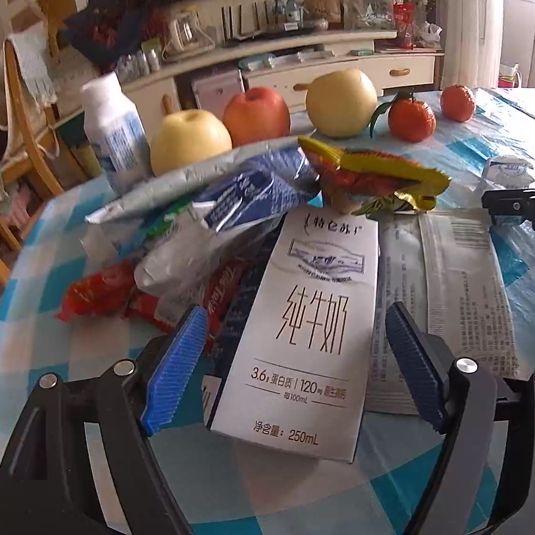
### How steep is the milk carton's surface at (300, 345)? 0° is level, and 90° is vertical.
14°

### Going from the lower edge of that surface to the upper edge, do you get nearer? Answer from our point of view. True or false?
False

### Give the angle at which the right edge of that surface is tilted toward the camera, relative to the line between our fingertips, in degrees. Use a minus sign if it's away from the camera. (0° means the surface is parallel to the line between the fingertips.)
-7

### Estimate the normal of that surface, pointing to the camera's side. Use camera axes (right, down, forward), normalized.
x=0.05, y=-0.59, z=-0.80

